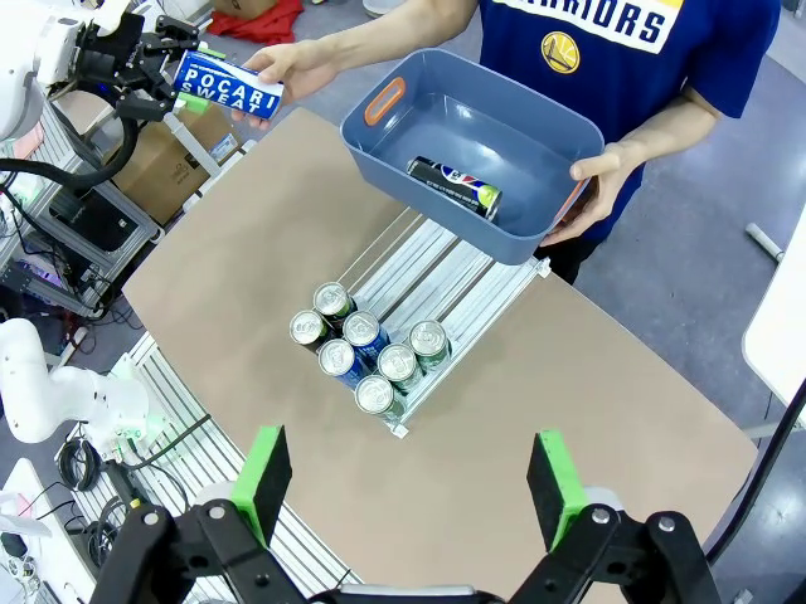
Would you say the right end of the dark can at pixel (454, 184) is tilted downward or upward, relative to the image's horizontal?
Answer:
Down.
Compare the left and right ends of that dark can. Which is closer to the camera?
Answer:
Right.
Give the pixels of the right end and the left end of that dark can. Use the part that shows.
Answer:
(500, 206) and (409, 163)
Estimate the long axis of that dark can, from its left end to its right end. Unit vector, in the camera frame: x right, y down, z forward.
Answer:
(0.83, 0.49, -0.26)
